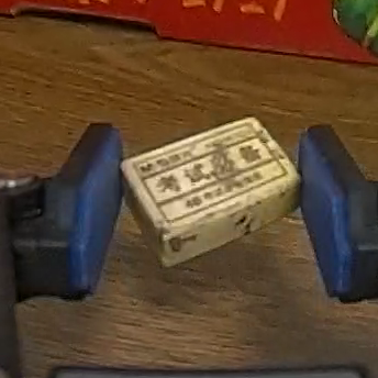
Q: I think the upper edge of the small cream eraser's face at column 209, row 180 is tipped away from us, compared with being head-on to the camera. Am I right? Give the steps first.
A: Normal (right, down, forward): x=0.01, y=-0.64, z=-0.77
Result: Yes
